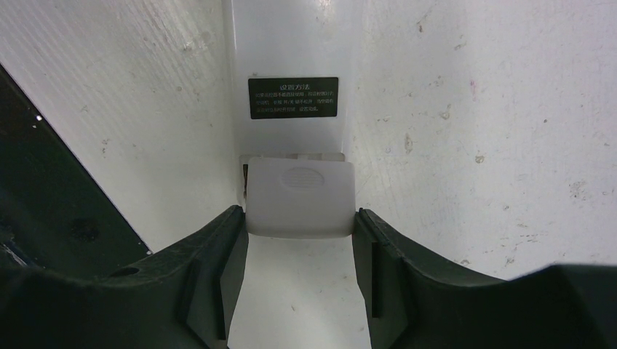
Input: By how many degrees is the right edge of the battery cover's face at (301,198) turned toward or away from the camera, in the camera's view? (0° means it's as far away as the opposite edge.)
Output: away from the camera by 4°
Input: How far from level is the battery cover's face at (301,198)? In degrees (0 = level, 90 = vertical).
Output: 39°
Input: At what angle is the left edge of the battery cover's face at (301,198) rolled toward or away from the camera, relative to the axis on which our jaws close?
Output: toward the camera by 4°
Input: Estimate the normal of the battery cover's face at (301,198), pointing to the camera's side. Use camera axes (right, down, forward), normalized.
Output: x=0.09, y=-0.21, z=-0.97
